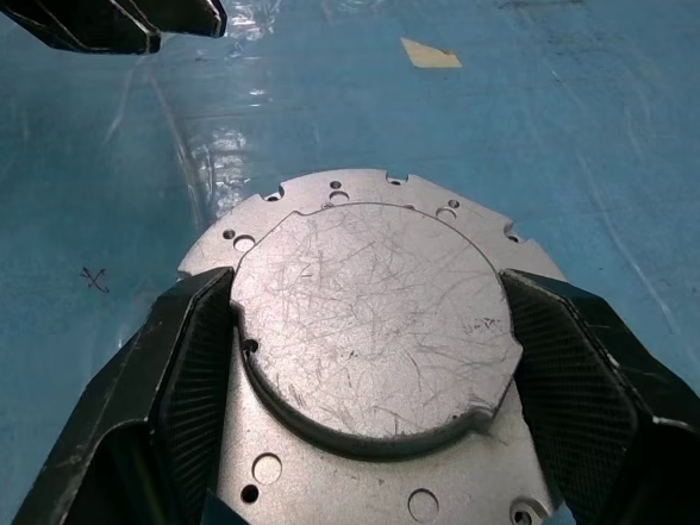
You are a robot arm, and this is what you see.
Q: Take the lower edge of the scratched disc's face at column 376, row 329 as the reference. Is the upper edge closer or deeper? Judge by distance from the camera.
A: deeper
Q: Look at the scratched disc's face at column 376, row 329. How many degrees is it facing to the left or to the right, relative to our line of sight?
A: 7 degrees right
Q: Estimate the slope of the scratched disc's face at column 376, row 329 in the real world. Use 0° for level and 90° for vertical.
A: 4 degrees
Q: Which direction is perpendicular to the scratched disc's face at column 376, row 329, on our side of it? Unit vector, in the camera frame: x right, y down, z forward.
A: (0.05, -0.61, -0.79)
